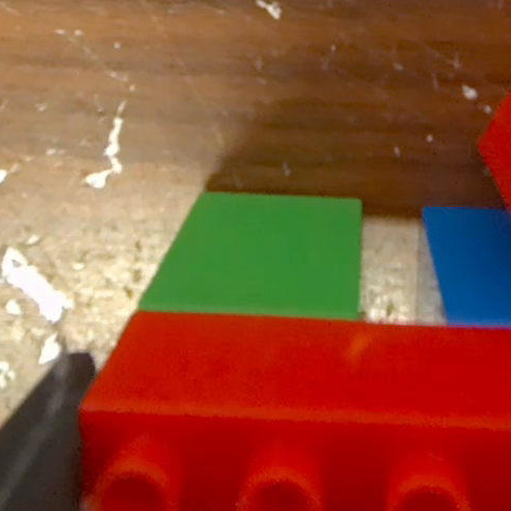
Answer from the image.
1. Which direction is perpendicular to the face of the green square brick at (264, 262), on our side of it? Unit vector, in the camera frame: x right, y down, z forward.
[0.01, -0.88, -0.48]
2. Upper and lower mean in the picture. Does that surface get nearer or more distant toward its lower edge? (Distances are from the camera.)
nearer
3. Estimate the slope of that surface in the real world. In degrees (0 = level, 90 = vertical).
88 deg
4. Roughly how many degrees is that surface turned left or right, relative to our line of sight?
2 deg right
